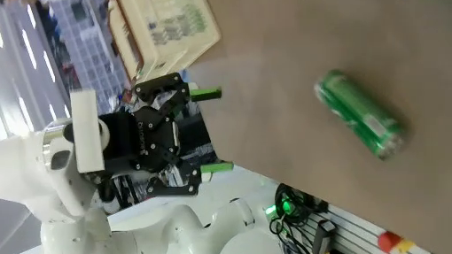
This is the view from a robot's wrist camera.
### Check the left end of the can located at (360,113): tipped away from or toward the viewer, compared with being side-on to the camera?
Away from the viewer

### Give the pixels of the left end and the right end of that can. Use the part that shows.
(321,78) and (396,150)

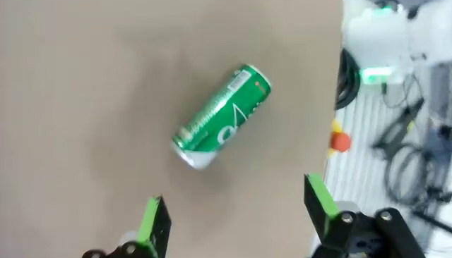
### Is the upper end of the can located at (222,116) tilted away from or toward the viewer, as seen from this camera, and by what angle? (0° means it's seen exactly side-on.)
Away from the viewer by 7 degrees

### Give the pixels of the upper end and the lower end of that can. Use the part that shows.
(262,73) and (182,159)

